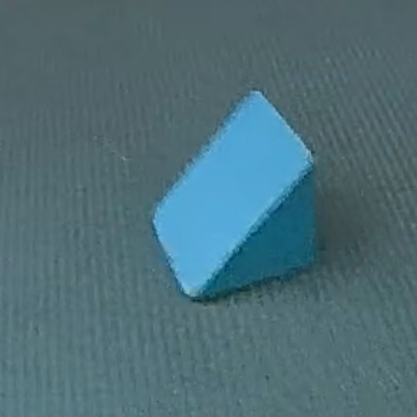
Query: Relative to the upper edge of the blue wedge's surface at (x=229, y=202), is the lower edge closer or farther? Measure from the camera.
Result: Closer
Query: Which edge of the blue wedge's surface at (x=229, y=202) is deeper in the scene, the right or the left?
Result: Left
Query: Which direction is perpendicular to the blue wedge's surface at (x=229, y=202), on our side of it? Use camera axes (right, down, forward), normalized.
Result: x=-0.72, y=-0.37, z=-0.59
